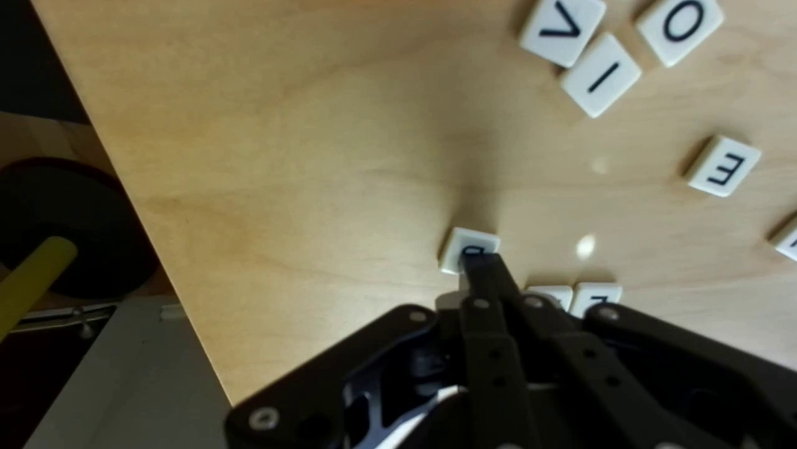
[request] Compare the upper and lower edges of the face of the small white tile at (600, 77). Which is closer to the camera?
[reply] the upper edge
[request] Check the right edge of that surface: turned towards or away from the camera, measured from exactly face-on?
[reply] away from the camera
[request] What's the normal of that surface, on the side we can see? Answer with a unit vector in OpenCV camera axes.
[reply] [0.08, 0.53, -0.84]
